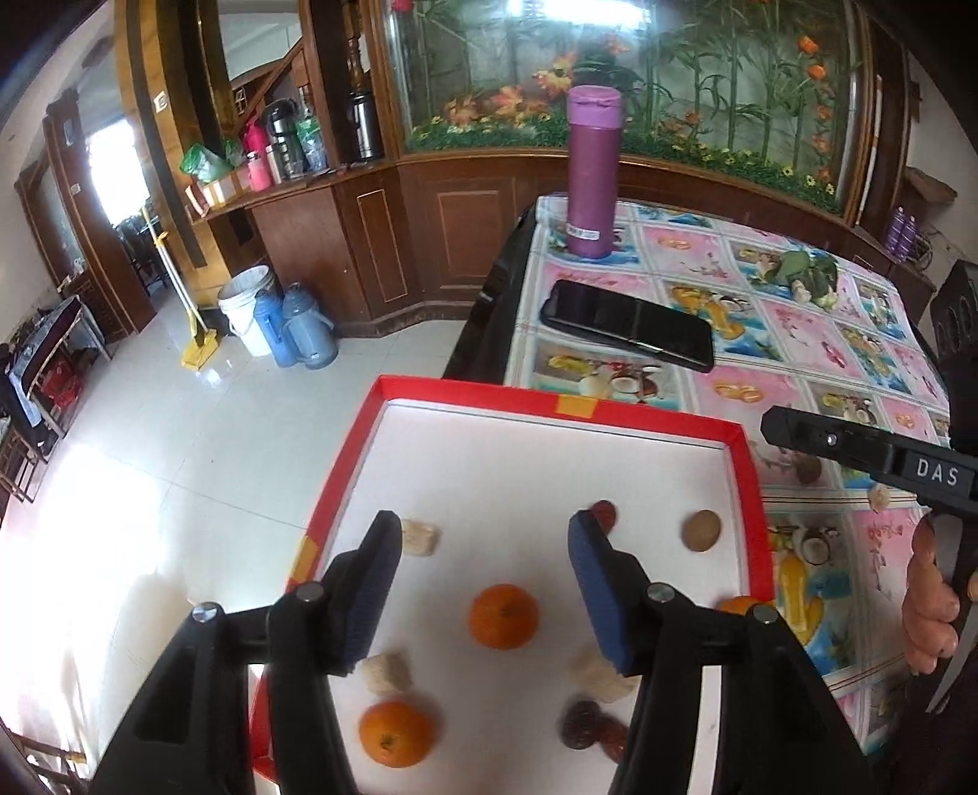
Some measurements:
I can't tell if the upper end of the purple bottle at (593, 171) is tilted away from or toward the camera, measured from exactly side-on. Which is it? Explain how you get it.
Ends: upper (595, 85); lower (586, 258)
Axis, lower to upper (right, down, forward): [-0.06, -0.67, -0.74]
Result: Toward

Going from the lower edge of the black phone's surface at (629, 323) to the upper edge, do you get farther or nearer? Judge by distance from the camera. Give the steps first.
Normal (right, down, forward): [-0.03, -0.64, -0.76]
Result: Farther

